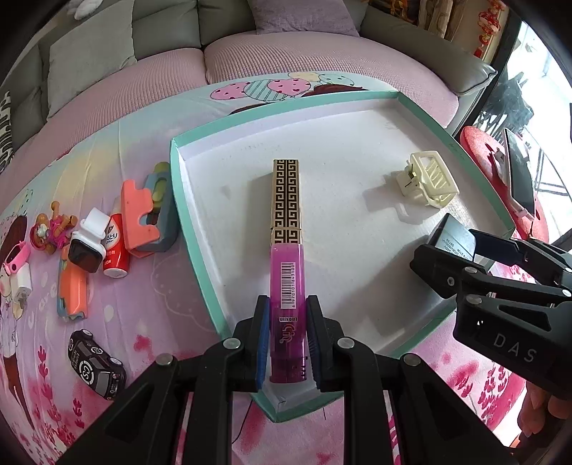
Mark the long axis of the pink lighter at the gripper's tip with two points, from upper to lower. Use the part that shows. (285, 159) and (288, 382)
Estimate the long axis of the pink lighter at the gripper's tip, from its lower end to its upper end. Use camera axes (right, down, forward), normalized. (-0.01, -0.85, 0.53)
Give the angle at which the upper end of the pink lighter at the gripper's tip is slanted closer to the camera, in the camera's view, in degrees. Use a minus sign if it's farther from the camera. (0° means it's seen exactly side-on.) -29
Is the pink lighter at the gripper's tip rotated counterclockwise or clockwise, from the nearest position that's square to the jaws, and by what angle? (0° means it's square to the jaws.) 0 deg
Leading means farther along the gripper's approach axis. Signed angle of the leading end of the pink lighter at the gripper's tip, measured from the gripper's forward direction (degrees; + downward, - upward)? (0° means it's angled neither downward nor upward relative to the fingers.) -46
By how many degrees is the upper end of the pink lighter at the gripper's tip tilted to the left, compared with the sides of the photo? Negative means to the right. 1
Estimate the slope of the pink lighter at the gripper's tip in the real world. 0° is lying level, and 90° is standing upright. 6 deg
